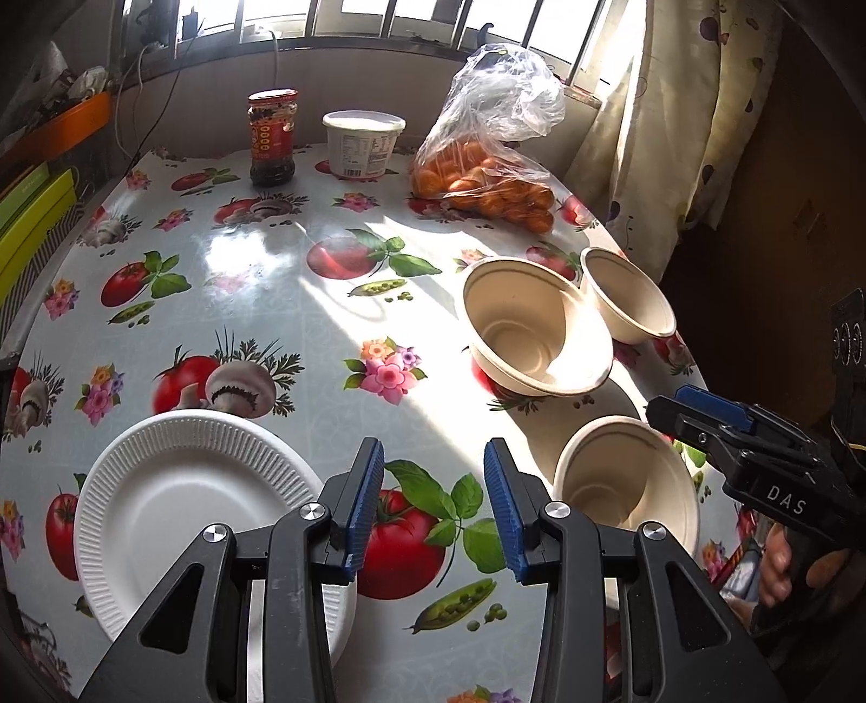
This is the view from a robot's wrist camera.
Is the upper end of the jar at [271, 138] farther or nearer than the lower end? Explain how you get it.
Ends: upper [273, 90]; lower [271, 187]
Axis, lower to upper (right, down, forward): x=0.23, y=-0.62, z=-0.75
Result: Nearer.
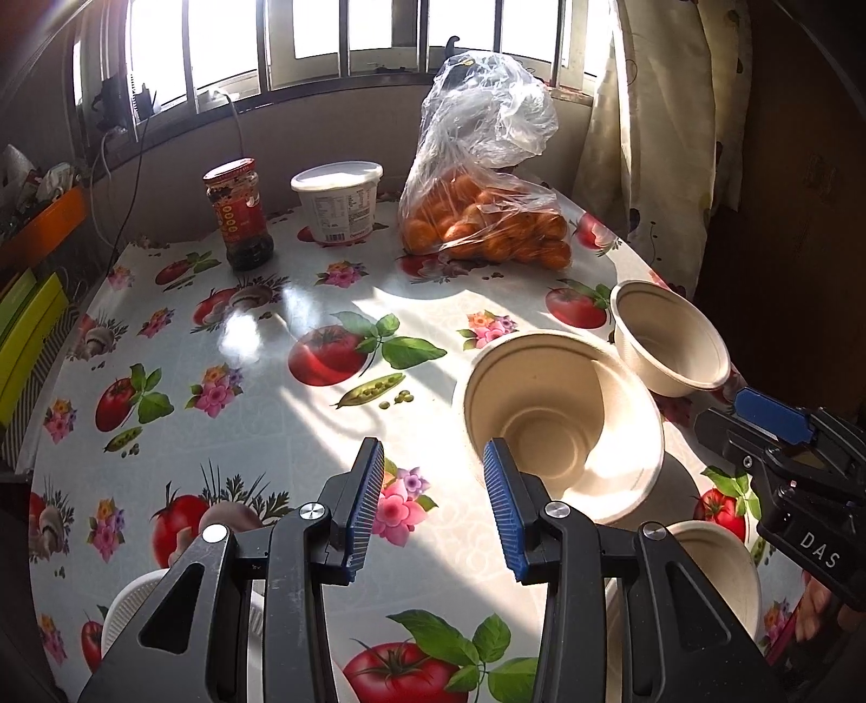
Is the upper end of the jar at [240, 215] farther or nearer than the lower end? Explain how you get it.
Ends: upper [228, 163]; lower [255, 267]
Axis, lower to upper (right, down, forward): x=0.03, y=-0.70, z=-0.71
Result: Nearer.
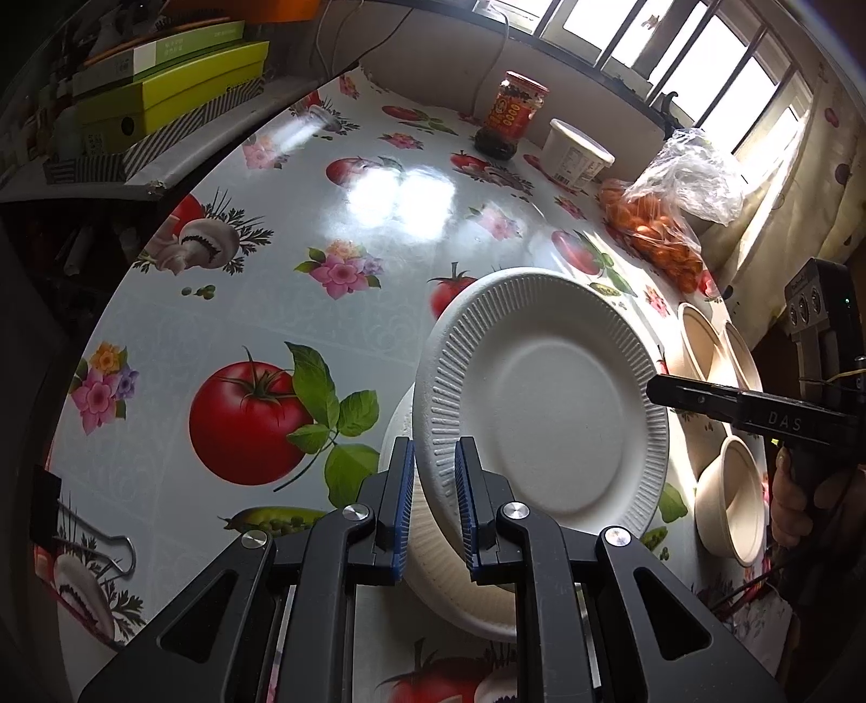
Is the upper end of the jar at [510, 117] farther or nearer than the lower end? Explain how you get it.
Ends: upper [531, 79]; lower [490, 156]
Axis, lower to upper (right, down, forward): x=0.32, y=-0.52, z=-0.79
Result: Nearer.
